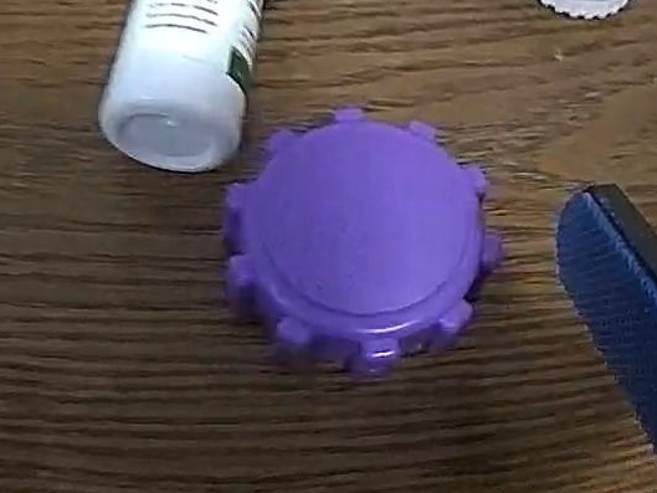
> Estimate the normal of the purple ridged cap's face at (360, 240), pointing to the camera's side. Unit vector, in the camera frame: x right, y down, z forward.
[0.07, -0.37, -0.93]
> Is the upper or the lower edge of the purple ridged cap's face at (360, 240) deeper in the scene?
Upper.
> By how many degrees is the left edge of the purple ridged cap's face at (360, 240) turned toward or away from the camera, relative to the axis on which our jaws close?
Away by 3 deg.
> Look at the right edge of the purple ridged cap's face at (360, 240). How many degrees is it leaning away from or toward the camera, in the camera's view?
Away by 7 deg.
